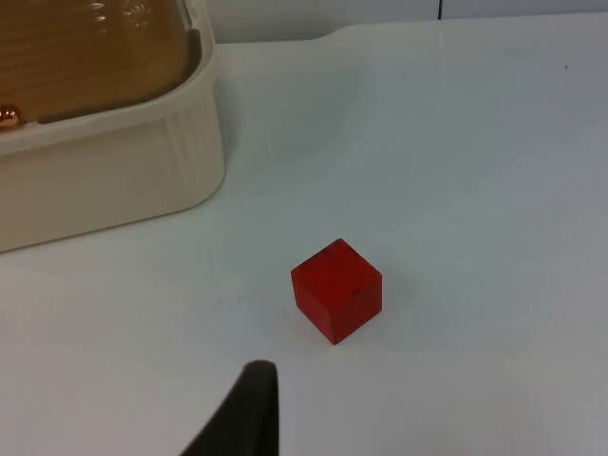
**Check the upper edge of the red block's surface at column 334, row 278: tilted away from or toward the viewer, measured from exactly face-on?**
Away

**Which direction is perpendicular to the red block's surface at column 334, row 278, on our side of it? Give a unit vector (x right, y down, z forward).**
[-0.08, -0.61, -0.79]

